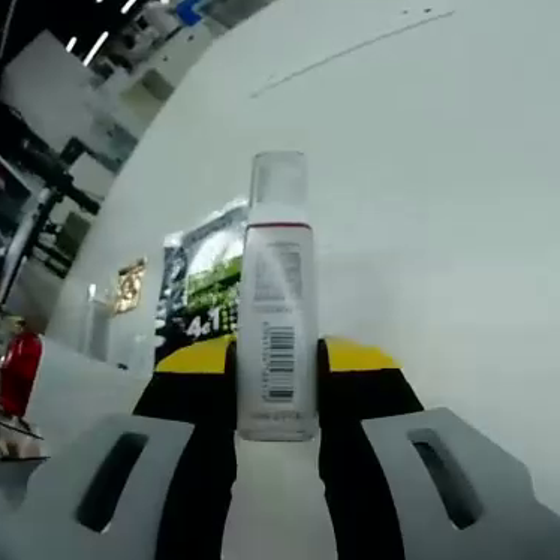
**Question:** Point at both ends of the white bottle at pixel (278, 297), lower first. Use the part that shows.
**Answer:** (279, 441) and (277, 151)

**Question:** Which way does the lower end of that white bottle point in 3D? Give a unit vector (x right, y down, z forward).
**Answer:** x=0.01, y=0.93, z=-0.38

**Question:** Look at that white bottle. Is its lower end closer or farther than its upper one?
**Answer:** Closer

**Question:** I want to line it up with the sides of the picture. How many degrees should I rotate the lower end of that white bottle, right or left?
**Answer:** 0 degrees

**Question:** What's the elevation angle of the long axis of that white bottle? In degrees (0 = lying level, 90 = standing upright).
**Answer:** 6 degrees

